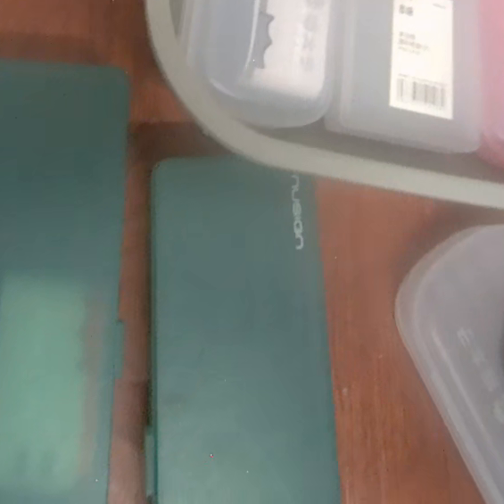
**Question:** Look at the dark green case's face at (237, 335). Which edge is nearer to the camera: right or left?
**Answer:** the left edge

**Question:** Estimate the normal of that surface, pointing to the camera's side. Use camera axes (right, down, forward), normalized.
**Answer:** [0.27, 0.05, -0.96]

